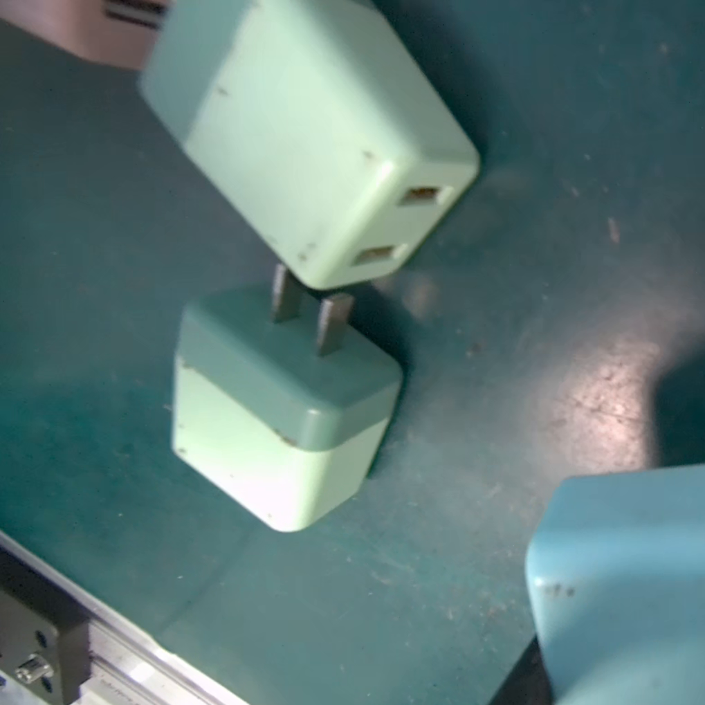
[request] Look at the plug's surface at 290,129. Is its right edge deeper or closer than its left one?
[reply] closer
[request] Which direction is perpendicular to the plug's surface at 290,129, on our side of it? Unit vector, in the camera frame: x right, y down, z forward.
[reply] [-0.67, 0.30, -0.68]
